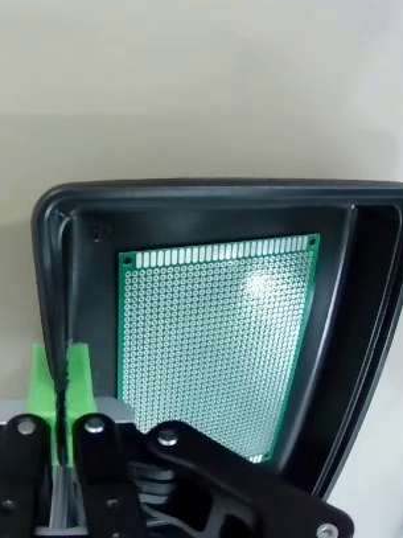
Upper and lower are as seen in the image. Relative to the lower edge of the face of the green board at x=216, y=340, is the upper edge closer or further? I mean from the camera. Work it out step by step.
Normal (right, down, forward): [0.38, 0.40, -0.84]
Result: closer

